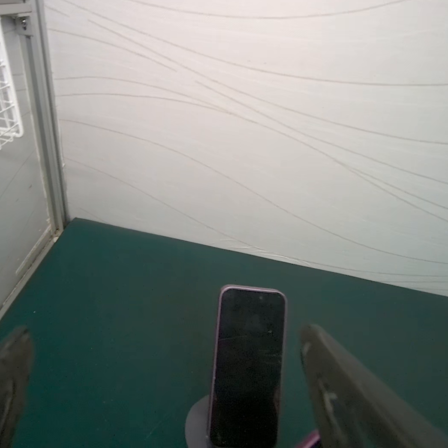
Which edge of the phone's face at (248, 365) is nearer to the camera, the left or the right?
left
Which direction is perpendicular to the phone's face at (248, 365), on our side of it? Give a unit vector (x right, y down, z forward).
[0.26, 0.05, -0.97]
